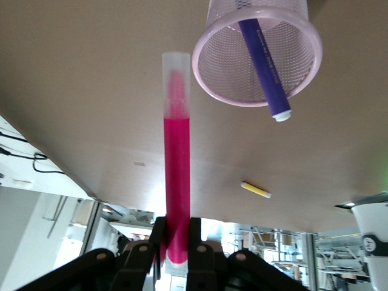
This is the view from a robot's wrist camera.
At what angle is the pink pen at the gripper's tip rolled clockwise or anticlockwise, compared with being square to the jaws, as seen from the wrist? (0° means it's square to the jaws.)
0°

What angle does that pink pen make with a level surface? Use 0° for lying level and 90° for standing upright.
52°

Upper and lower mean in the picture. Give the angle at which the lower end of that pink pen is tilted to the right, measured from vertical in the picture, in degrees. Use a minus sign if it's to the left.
1

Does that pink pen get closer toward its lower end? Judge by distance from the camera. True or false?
False

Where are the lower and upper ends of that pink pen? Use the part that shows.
[180, 264] and [174, 51]

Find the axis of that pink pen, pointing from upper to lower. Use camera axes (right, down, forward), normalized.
[0.01, 0.98, 0.18]

